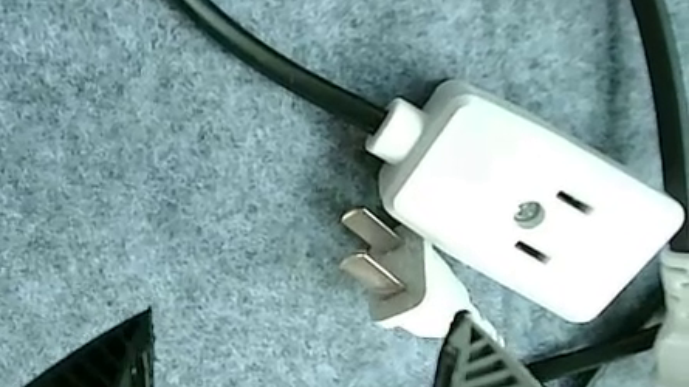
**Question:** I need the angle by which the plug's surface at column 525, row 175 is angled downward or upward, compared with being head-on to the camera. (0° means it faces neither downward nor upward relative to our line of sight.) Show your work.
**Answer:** Normal (right, down, forward): x=0.05, y=0.34, z=-0.94
Result: Down by 20 degrees.

